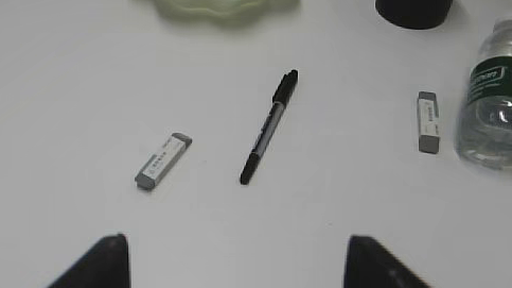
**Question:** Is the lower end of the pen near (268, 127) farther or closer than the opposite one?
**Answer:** Closer.

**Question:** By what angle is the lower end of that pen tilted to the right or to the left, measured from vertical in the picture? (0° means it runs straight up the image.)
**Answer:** 25 degrees left.

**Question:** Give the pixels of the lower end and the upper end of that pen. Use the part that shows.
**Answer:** (242, 184) and (294, 70)

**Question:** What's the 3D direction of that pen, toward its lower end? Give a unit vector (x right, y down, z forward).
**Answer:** x=-0.34, y=0.72, z=-0.60

